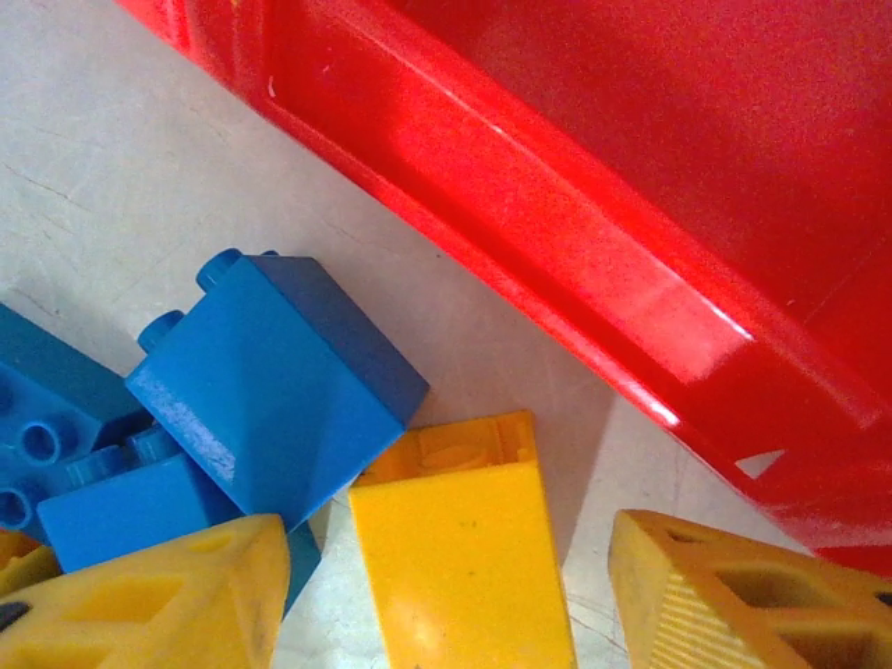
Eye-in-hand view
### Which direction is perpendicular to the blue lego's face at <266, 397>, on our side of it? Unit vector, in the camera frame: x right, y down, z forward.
(-0.11, 0.11, -0.99)

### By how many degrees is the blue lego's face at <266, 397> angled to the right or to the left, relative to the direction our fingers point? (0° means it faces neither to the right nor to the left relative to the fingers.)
To the left by 7°.

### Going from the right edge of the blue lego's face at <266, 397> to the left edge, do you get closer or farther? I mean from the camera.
Farther.

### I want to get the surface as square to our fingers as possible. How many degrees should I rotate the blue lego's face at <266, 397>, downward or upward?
Turn it downward by 20°.

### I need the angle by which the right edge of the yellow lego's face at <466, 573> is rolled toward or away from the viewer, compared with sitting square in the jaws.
Toward the viewer by 6°.

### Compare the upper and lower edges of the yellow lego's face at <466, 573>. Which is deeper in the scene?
The lower edge.

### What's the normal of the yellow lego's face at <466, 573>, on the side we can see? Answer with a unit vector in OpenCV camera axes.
(-0.11, 0.14, -0.99)

